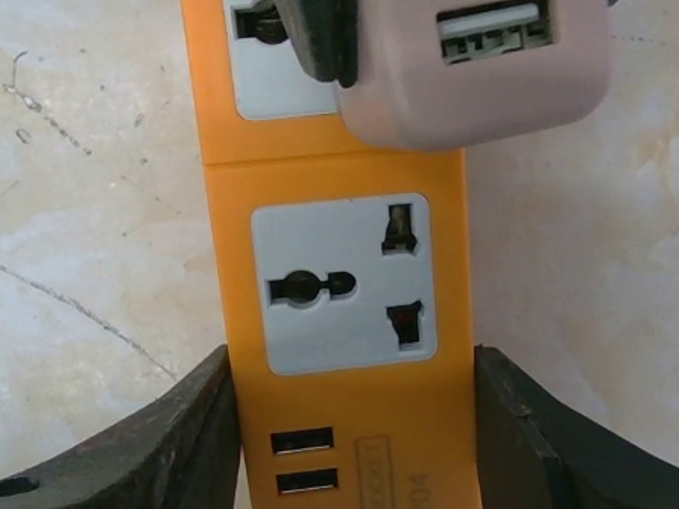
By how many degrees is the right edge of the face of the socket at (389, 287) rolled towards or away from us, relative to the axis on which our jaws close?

away by 6 degrees

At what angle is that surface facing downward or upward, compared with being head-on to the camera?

down by 14 degrees

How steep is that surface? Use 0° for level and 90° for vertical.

5 degrees

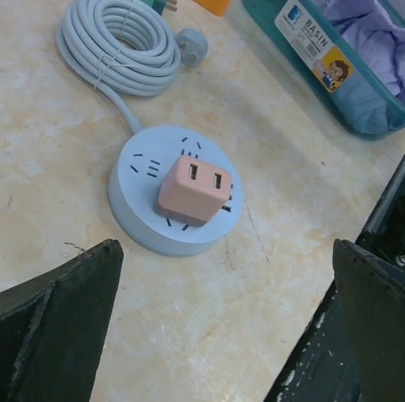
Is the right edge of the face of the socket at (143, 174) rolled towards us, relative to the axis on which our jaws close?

no

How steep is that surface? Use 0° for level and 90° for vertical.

0 degrees

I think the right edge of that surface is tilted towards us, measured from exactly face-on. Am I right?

no

